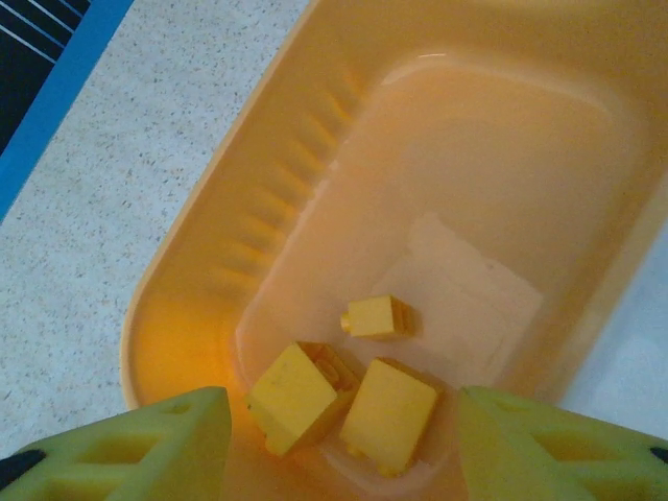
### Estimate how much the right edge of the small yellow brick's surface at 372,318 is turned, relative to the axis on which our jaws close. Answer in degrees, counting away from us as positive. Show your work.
Normal (right, down, forward): (-0.44, -0.23, -0.87)
Line between the fingertips: (1.00, -0.01, -0.01)
Result: -25

